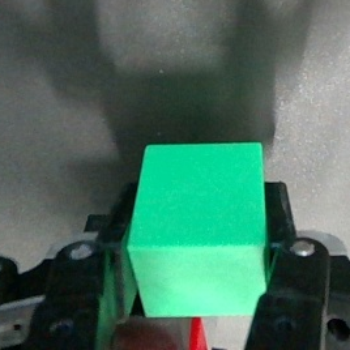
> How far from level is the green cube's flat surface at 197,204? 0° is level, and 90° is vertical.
88 deg
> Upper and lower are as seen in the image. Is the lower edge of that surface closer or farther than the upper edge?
closer
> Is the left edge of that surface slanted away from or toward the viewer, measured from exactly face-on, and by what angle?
away by 4 deg
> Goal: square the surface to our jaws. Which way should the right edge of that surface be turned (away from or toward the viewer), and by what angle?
turn it toward the viewer by 1 deg
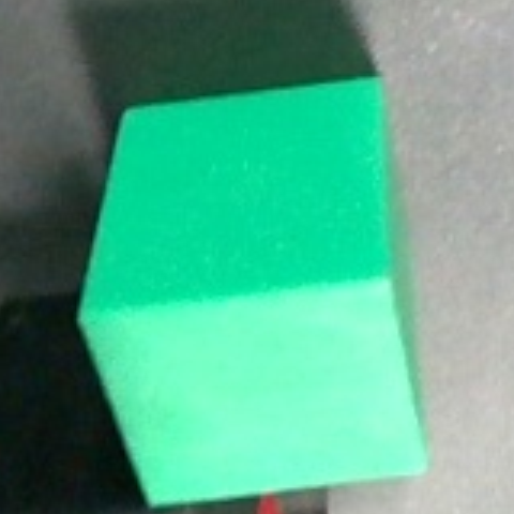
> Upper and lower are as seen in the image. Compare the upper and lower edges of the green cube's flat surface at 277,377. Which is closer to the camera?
upper
